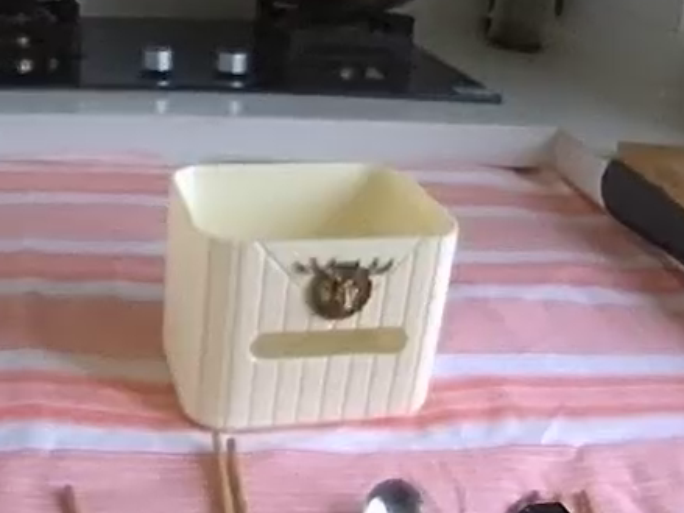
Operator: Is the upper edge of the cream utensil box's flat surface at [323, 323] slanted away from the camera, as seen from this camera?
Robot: No.
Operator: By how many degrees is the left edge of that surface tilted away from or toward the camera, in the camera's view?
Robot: 19 deg toward the camera.
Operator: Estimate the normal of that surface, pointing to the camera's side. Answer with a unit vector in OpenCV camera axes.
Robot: [0.31, 0.42, -0.85]
